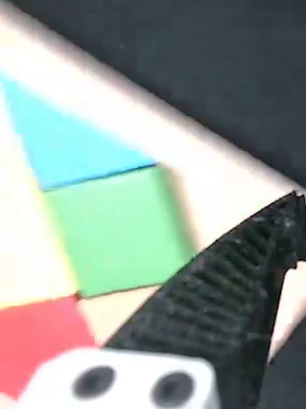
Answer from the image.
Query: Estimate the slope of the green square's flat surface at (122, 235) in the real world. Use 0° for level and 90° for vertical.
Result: 1°
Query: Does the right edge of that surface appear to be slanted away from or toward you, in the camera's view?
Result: Toward me
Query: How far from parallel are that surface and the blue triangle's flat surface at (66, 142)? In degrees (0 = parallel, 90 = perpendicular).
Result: 1°
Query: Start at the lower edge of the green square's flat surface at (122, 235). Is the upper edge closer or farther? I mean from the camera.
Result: Closer
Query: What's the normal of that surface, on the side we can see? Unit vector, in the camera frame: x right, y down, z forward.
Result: (-0.34, 0.41, -0.85)
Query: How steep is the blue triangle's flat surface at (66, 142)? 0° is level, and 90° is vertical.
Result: 2°
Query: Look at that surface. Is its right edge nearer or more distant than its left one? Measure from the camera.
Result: Nearer
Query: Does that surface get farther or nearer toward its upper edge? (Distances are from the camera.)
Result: Nearer
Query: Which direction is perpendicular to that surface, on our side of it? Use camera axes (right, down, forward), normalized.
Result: (-0.35, 0.39, -0.85)
